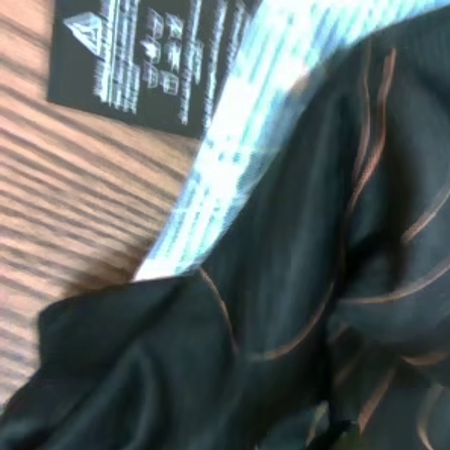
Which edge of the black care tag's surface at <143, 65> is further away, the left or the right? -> The left edge.
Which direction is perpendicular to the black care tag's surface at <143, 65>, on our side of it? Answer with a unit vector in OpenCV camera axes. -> (-0.25, 0.16, -0.96)
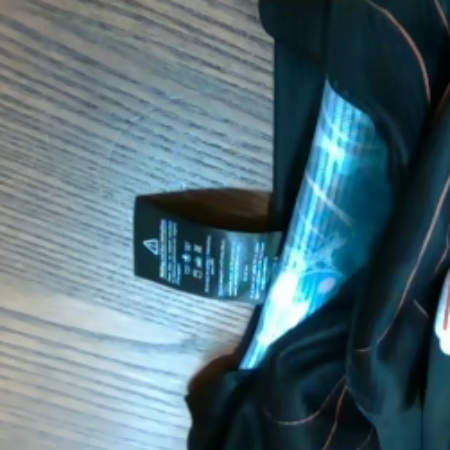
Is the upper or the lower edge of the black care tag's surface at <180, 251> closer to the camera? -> The upper edge.
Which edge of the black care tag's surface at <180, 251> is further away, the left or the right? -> The left edge.
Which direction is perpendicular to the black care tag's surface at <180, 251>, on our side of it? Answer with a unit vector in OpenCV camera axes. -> (-0.37, 0.50, -0.79)
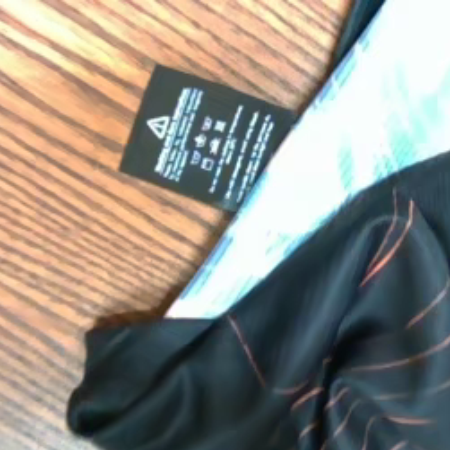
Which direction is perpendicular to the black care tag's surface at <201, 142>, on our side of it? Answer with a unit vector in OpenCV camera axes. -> (-0.05, -0.04, -1.00)
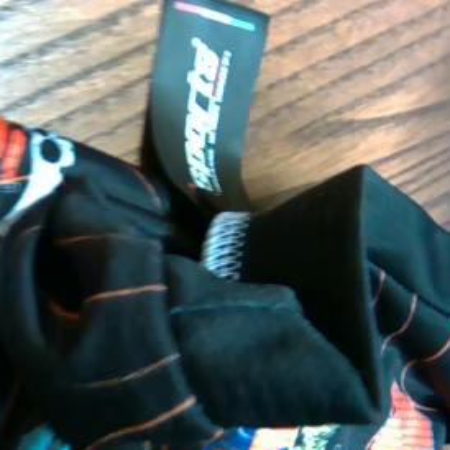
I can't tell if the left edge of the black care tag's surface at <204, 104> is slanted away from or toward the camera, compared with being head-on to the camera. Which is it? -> Toward the camera.
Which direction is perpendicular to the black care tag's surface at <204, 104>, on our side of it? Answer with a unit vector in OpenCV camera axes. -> (0.67, 0.14, -0.73)
